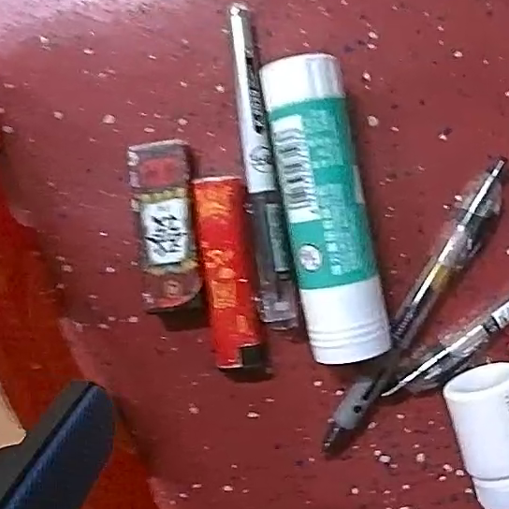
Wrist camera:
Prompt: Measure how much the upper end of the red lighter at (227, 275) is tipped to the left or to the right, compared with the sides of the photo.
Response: 6 degrees left.

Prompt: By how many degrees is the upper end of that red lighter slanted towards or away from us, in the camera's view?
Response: 6 degrees towards.

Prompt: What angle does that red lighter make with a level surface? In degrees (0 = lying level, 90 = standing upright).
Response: 1 degree.

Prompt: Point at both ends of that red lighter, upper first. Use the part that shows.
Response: (218, 176) and (239, 374)

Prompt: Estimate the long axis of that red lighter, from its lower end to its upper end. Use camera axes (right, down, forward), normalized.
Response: [-0.10, -0.99, -0.06]

